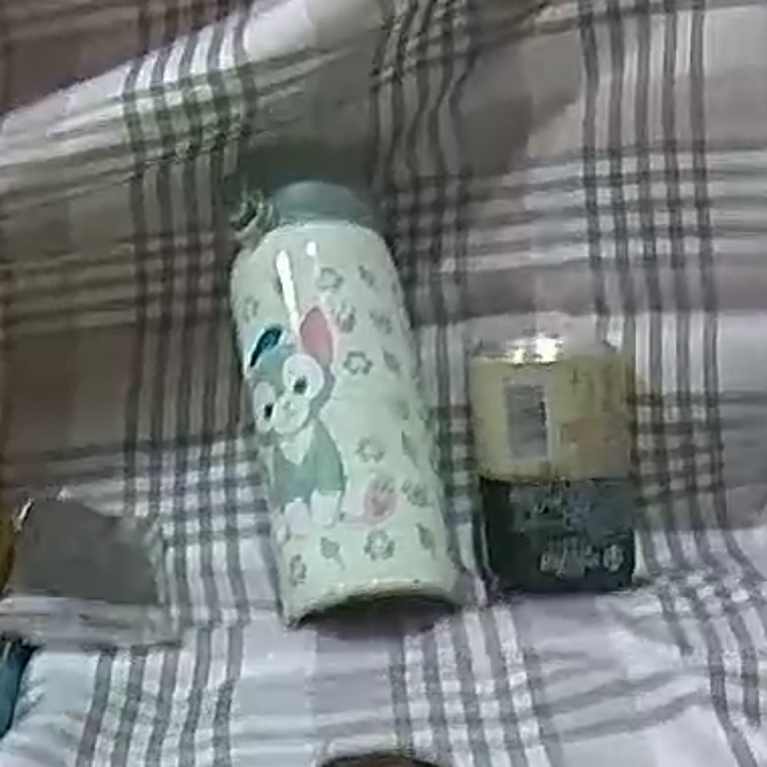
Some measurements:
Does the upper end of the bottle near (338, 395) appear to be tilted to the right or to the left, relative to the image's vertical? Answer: To the left.
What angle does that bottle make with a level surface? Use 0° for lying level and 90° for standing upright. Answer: 48 degrees.
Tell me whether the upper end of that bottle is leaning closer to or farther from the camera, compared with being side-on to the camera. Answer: Farther from the camera.
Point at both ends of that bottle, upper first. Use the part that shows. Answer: (304, 175) and (368, 618)
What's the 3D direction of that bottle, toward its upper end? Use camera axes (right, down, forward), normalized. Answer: (-0.12, -0.89, 0.44)
